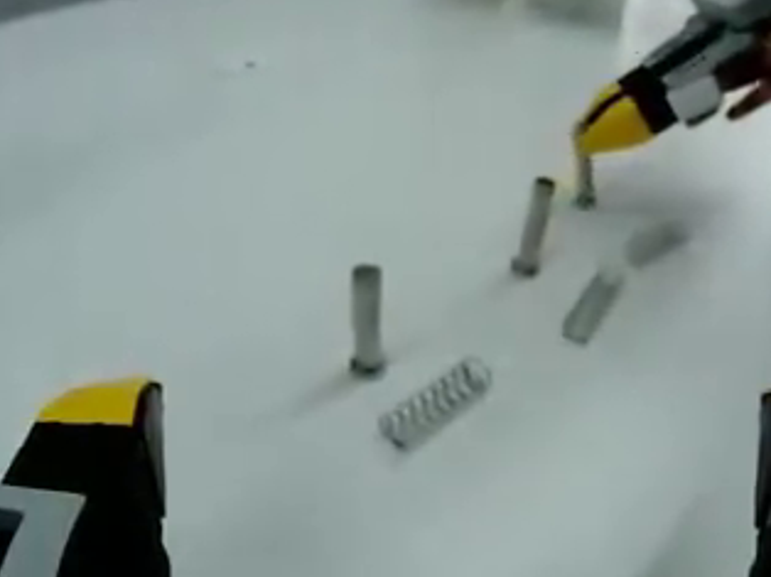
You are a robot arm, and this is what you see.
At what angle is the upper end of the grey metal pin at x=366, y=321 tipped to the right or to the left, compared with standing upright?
0°
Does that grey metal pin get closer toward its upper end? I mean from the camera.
yes
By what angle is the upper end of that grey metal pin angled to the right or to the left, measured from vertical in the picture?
left by 2°
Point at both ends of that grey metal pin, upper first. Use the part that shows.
x=365, y=266 and x=368, y=376
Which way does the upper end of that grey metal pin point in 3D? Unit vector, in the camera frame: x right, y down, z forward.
[0.02, -0.72, -0.69]
